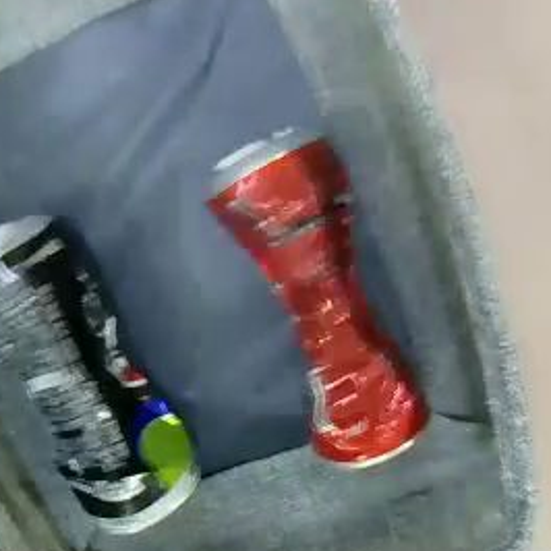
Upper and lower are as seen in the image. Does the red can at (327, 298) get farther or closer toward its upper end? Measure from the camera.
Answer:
closer
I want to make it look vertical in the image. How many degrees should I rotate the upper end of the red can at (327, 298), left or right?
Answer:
turn it 21° right
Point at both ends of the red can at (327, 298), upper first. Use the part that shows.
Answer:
(263, 139) and (383, 460)
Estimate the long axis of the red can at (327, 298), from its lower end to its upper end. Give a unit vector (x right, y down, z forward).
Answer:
x=-0.36, y=-0.90, z=-0.26
